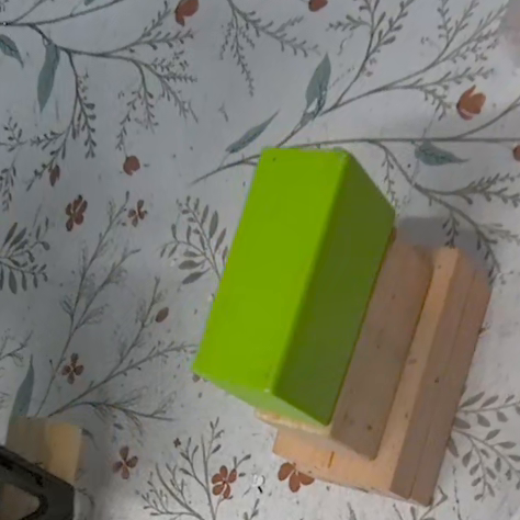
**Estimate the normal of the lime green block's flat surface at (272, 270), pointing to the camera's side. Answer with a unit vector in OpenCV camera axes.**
[-0.56, -0.42, -0.71]

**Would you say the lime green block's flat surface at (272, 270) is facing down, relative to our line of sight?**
no

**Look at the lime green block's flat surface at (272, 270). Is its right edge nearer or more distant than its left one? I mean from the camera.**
nearer

